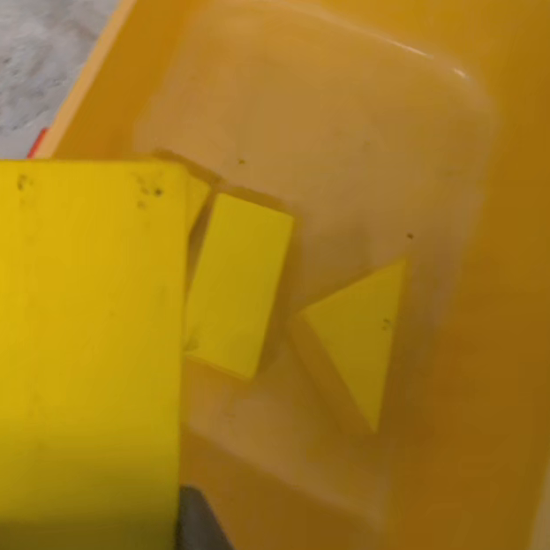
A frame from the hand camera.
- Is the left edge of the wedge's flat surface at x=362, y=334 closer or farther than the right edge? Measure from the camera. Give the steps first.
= Normal (right, down, forward): [0.21, -0.18, -0.96]
Result: Closer.
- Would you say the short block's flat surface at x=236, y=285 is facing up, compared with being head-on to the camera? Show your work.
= Normal (right, down, forward): [0.19, -0.23, -0.95]
Result: Yes.
